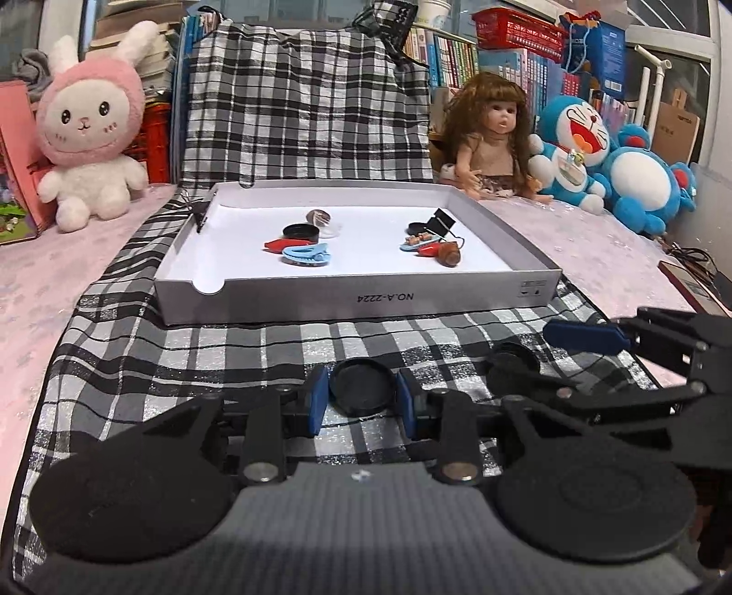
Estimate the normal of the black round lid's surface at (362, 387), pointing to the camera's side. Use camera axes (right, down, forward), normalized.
[0.00, -0.69, -0.72]

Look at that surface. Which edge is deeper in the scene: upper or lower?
Upper.

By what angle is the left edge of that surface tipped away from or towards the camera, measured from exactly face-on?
0°.

